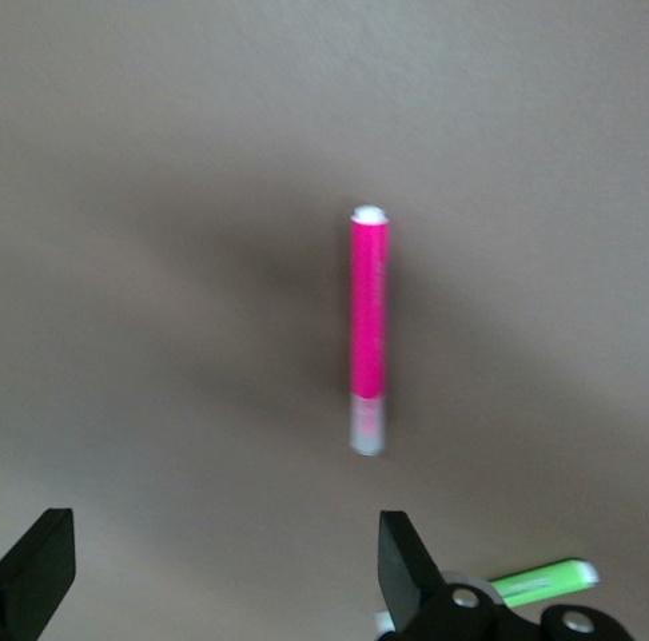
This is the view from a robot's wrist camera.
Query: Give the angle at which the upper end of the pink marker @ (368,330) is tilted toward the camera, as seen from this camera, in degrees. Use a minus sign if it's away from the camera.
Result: 26
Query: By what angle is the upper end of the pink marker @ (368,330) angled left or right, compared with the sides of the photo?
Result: 0 degrees
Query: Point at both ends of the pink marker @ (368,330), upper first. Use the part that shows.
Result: (369,206) and (368,454)
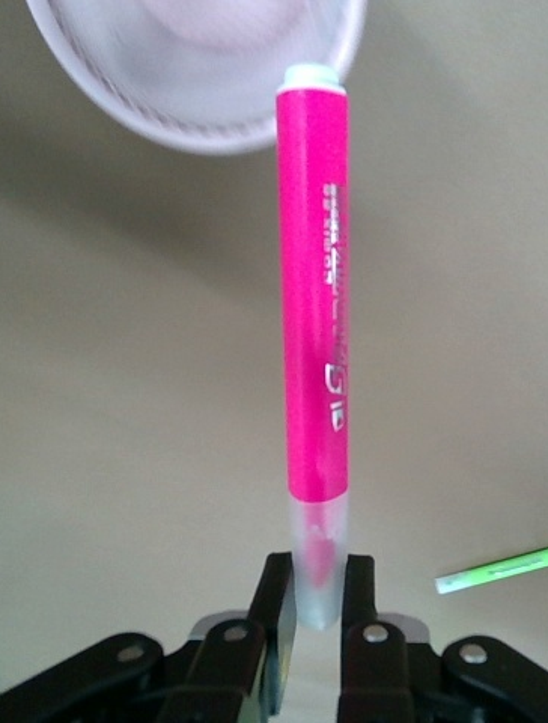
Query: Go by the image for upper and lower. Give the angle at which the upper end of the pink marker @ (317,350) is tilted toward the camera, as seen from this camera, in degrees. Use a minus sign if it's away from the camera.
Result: 18
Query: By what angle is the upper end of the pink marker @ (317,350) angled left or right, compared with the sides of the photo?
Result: 1 degree left
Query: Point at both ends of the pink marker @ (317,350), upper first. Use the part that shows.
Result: (311,65) and (323,628)
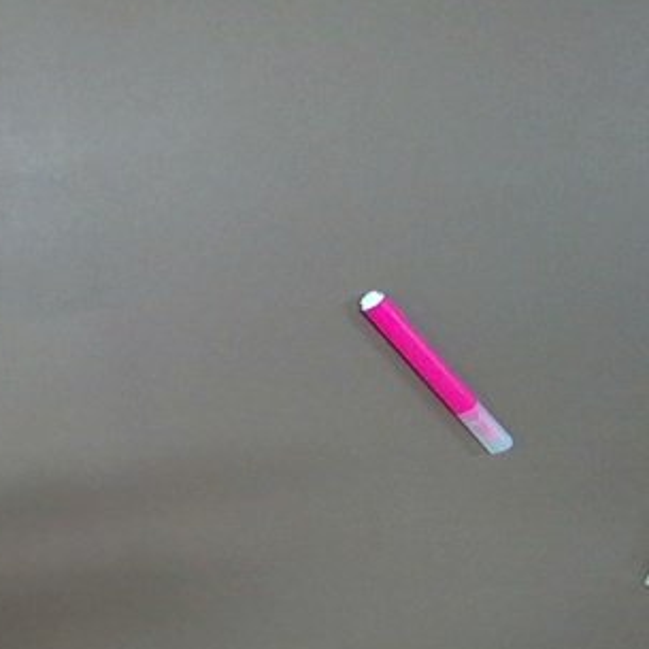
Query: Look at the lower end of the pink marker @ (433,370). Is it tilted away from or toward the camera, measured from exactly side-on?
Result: away
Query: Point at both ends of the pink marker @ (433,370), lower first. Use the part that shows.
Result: (506,450) and (365,295)
